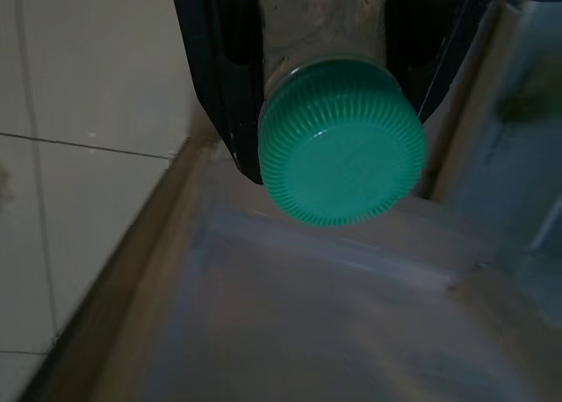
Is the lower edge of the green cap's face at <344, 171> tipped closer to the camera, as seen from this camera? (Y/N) N
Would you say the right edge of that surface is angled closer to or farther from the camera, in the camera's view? Farther
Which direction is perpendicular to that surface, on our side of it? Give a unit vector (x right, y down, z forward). (0.09, 0.65, -0.76)
